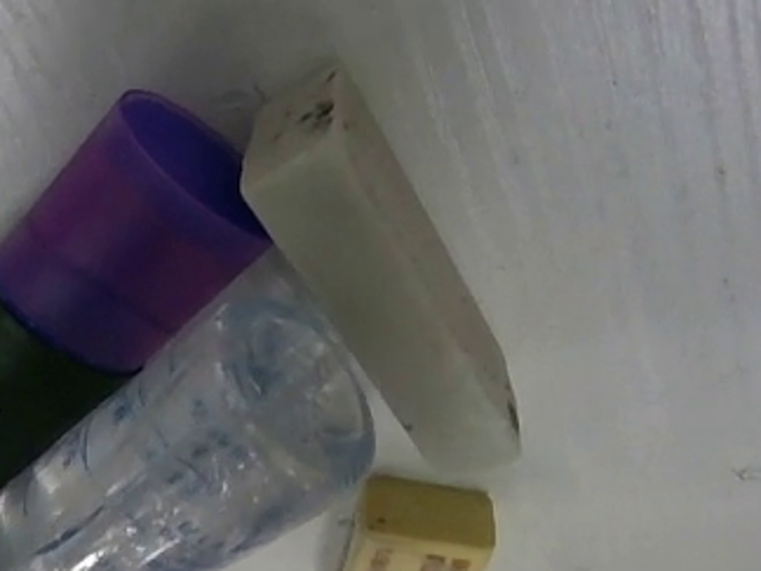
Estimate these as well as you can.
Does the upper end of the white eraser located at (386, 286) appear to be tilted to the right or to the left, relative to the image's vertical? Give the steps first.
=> Ends: upper (273, 99); lower (494, 468)
Result: To the left
